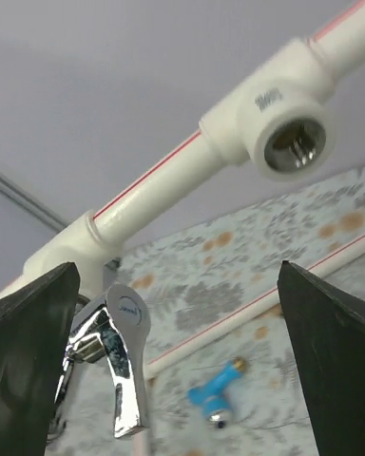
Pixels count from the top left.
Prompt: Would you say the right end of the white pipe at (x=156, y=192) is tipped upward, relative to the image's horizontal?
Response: Yes.

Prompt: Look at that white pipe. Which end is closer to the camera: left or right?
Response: Right.

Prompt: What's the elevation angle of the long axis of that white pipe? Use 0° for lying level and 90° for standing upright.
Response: 1 degree.

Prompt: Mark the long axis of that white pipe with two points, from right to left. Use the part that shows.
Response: (x=213, y=146) and (x=100, y=237)

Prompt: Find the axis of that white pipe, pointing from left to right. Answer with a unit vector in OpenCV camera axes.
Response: x=0.76, y=-0.56, z=-0.34

